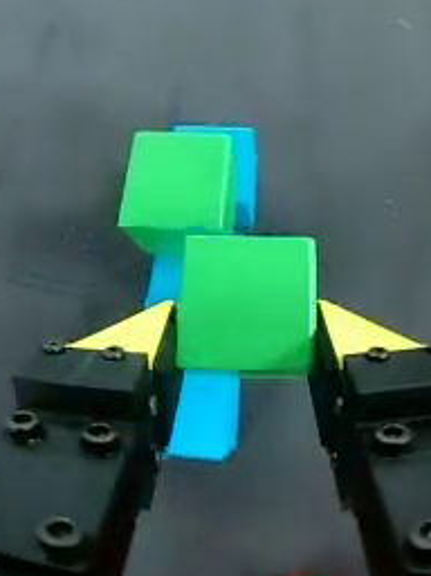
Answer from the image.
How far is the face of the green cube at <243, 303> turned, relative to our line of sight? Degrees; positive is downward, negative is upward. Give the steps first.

Normal (right, down, forward): [-0.10, -0.19, -0.98]
Result: -9

